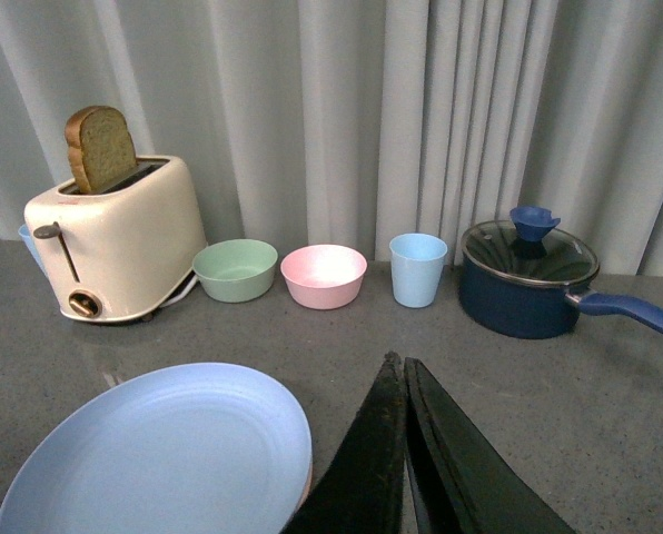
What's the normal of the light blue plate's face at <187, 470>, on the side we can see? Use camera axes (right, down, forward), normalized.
x=-0.01, y=-0.85, z=-0.52

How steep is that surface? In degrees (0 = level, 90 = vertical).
2 degrees.

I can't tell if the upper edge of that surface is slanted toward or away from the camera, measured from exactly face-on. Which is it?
Away.

